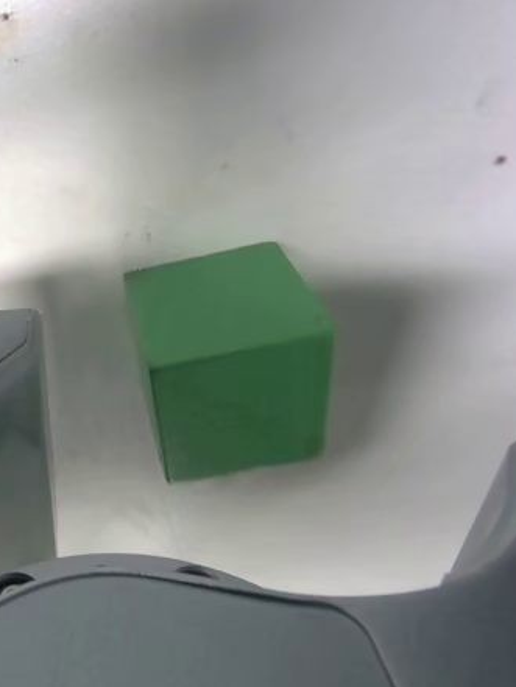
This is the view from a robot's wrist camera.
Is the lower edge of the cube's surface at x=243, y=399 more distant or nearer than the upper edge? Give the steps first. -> Normal (right, down, forward): [0.31, 0.58, -0.75]
Result: more distant
